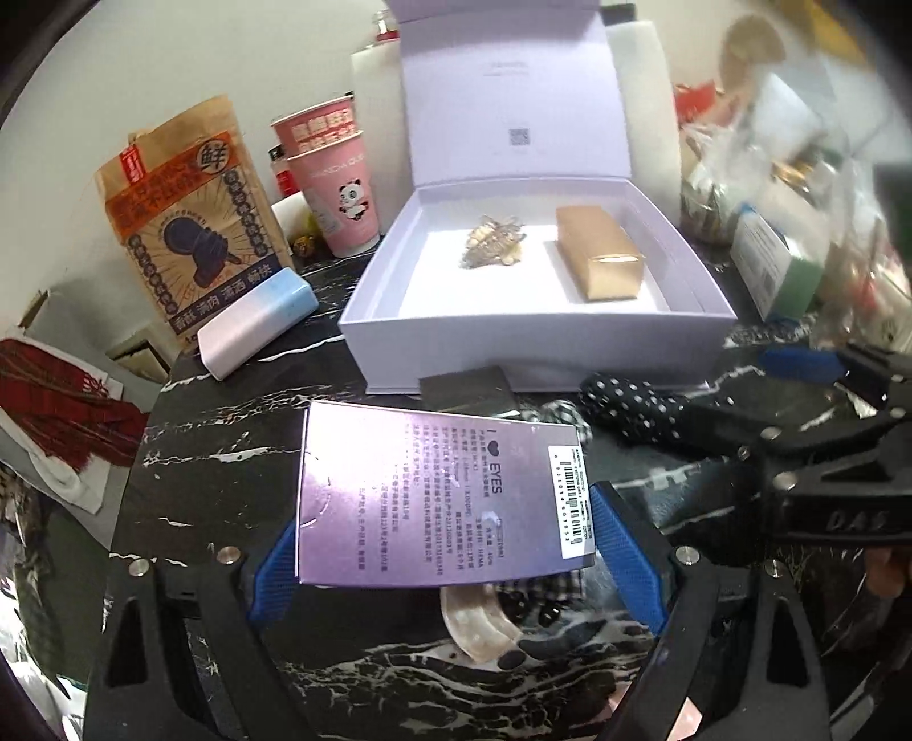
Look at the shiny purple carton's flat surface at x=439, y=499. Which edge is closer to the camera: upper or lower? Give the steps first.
Normal (right, down, forward): [0.32, -0.47, -0.82]
Result: lower
